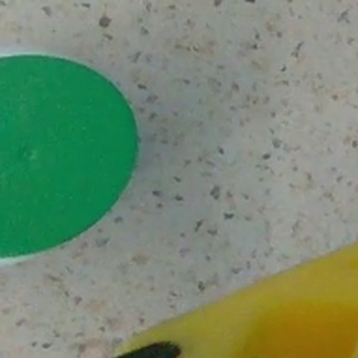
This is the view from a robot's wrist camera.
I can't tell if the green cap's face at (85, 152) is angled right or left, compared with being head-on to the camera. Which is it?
Right
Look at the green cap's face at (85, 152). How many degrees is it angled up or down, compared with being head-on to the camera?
Down by 1°
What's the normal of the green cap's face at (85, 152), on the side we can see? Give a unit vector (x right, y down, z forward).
[0.32, 0.05, -0.95]
